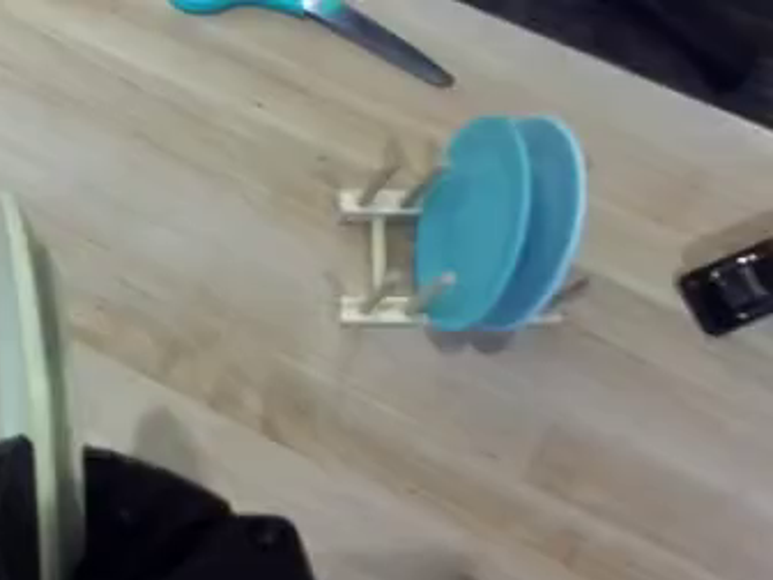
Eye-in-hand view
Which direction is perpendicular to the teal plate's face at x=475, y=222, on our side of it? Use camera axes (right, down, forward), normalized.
[-0.92, -0.12, -0.38]
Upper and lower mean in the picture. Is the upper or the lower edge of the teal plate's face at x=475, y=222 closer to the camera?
The lower edge
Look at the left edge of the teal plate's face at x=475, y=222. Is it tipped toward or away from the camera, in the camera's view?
Away from the camera
